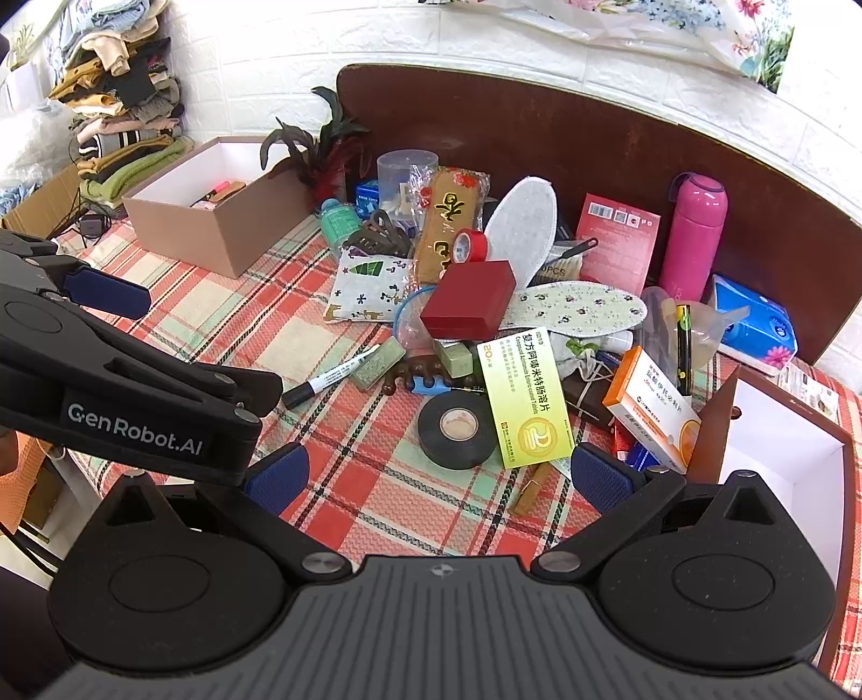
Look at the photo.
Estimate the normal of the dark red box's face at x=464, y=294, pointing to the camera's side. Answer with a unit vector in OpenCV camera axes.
(-0.38, -0.63, -0.68)
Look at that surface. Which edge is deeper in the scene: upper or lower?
Upper.
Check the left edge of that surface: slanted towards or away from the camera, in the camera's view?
Away.
